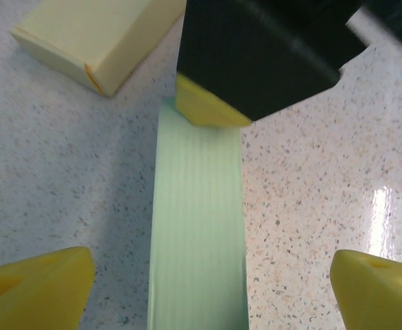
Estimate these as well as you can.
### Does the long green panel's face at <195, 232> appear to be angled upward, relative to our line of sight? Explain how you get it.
Normal (right, down, forward): [-0.02, -0.39, -0.92]
Result: yes

